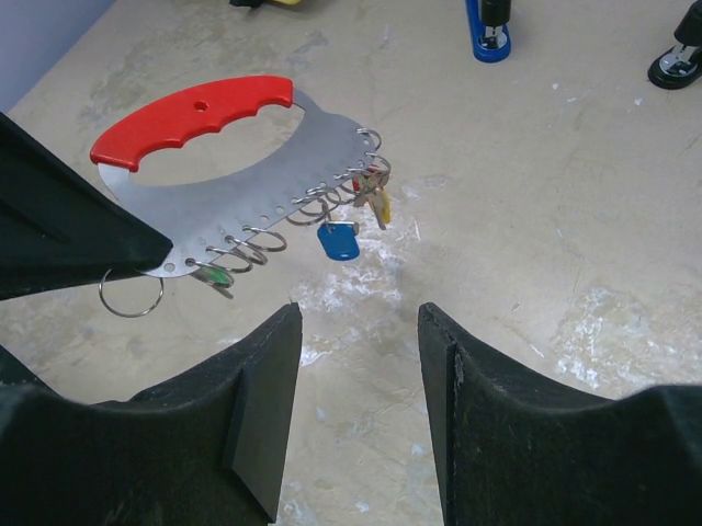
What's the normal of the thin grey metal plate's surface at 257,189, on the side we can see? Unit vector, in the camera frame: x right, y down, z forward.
x=0.26, y=-0.49, z=-0.83

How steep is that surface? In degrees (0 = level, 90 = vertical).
28 degrees

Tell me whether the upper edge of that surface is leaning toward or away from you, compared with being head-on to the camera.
away

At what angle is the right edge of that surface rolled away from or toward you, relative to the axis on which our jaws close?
16 degrees away

